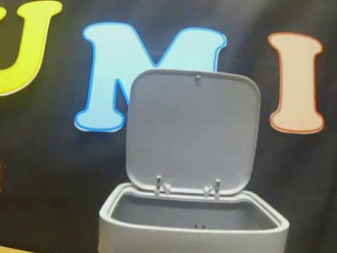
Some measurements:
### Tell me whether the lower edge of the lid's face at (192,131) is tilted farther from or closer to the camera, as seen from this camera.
farther

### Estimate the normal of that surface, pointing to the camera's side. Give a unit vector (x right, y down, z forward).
(0.03, 0.15, -0.99)

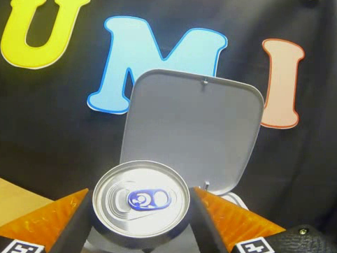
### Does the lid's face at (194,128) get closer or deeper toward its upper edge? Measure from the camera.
closer

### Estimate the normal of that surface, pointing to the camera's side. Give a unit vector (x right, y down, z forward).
(0.04, 0.28, -0.96)

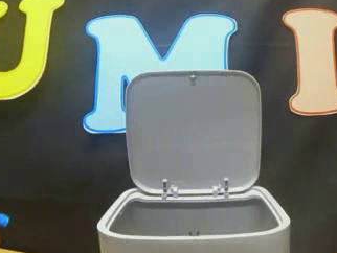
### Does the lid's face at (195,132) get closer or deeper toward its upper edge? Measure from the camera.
closer

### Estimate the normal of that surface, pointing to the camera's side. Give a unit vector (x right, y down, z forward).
(-0.01, 0.20, -0.98)

